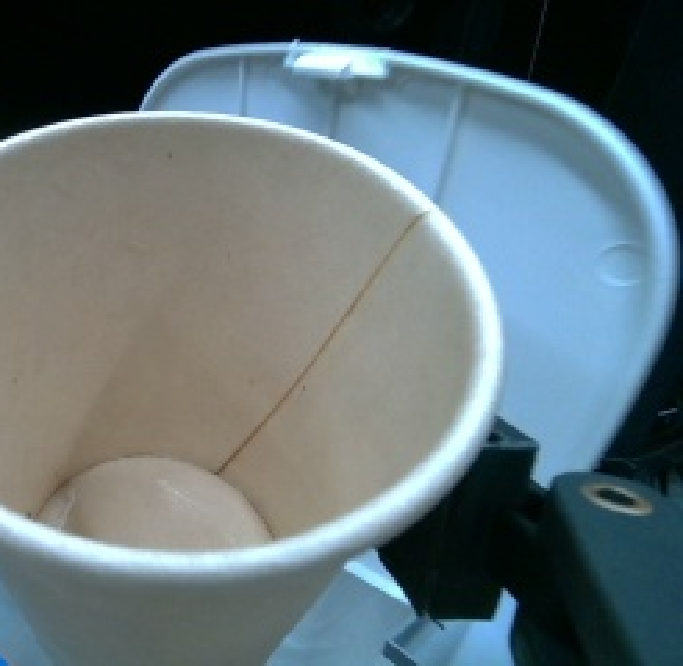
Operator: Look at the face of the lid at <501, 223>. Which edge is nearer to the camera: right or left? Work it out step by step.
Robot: Normal (right, down, forward): [-0.59, 0.31, -0.75]
Result: The right edge.
